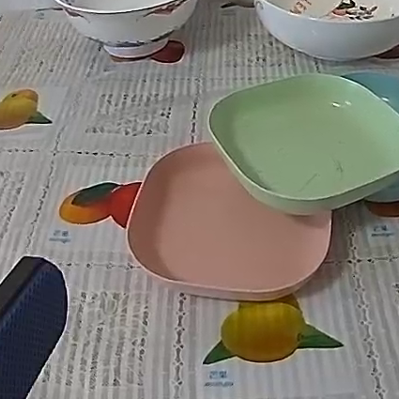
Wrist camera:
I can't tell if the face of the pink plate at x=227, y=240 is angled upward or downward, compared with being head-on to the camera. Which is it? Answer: upward
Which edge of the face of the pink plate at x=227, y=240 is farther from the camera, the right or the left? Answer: the left edge
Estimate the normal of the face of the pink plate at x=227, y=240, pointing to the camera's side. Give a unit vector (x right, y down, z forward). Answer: (-0.15, -0.65, -0.75)
